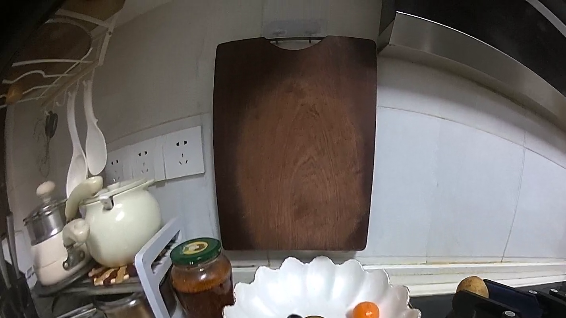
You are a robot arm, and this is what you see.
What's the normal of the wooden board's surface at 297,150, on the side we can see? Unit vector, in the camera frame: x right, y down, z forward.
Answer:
x=-0.10, y=0.05, z=-0.99
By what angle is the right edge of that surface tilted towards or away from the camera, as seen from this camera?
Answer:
towards by 2°
